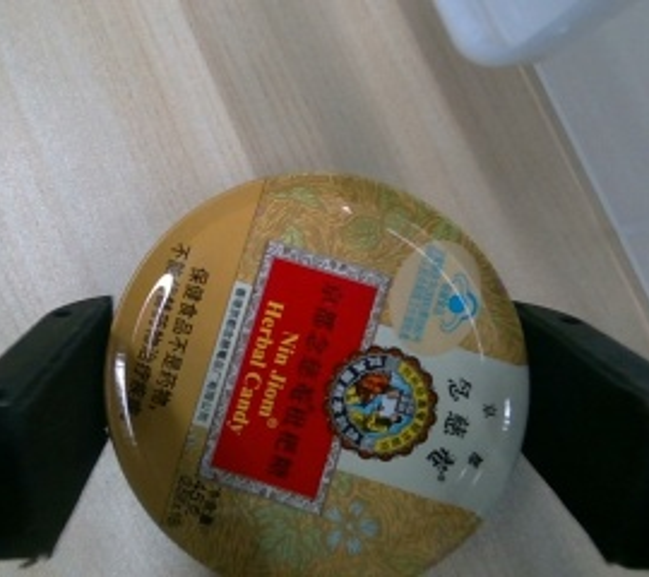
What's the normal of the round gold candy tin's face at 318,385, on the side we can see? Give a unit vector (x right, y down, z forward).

(0.09, -0.05, -0.99)

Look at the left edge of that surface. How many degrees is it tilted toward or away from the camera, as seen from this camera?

Toward by 5°.

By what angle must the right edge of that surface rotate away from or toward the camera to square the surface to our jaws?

Turn it away from the camera by 3°.

